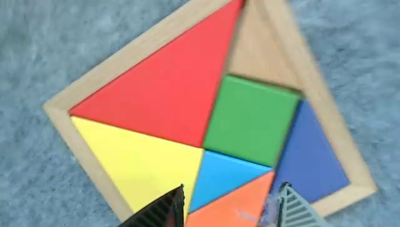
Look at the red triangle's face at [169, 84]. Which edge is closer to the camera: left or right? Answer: Right
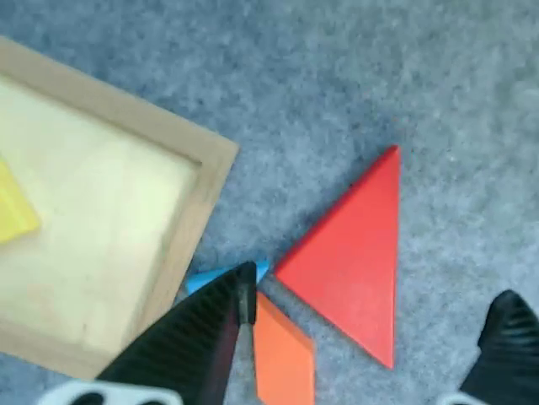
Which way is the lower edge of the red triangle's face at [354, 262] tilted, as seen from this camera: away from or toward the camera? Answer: Away
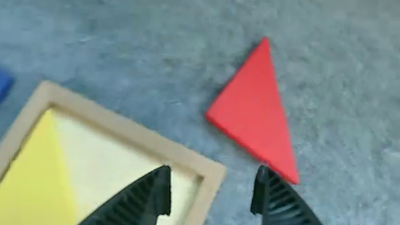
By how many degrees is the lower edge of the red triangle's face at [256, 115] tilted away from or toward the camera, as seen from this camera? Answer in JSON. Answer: {"direction": "toward", "degrees": 16}
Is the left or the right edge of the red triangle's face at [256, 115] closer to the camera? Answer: Left
